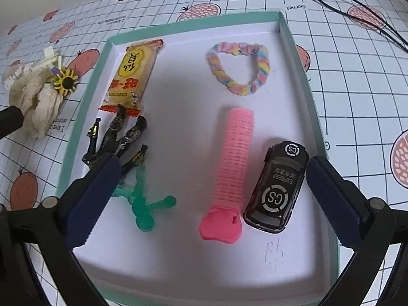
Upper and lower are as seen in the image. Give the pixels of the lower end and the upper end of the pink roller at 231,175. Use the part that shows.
218,242 and 241,108

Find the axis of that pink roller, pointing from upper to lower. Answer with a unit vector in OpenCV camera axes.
[-0.21, 0.91, -0.35]

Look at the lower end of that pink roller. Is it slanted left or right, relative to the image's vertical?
left

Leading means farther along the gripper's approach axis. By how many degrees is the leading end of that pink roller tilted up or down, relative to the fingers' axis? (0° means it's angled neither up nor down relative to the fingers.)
38° up

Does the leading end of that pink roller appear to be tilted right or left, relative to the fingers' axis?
right

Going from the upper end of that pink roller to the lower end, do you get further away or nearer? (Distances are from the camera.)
nearer

